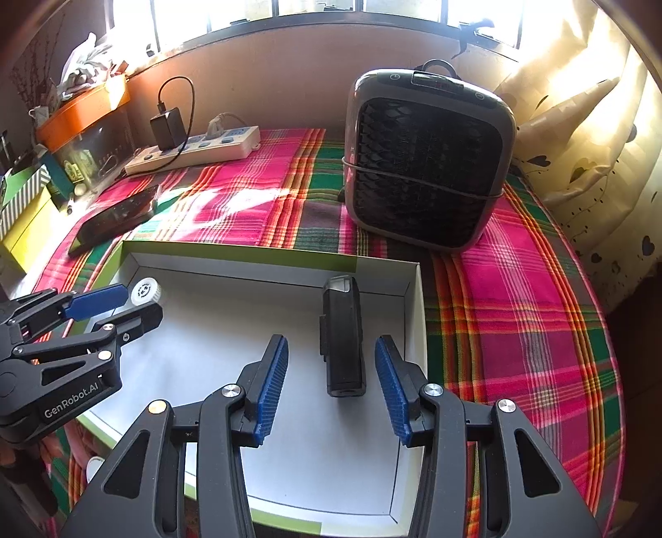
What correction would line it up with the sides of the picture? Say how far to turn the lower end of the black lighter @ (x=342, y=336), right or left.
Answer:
turn it left by 4 degrees
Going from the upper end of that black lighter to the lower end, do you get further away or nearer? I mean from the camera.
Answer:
nearer
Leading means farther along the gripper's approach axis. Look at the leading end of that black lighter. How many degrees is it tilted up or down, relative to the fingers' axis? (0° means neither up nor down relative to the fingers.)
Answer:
up by 41 degrees
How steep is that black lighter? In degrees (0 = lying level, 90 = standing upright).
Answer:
4 degrees
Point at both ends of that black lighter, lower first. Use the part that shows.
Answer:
(x=346, y=396) and (x=338, y=275)
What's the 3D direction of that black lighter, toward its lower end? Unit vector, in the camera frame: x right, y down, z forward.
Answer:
[0.04, 0.81, -0.59]
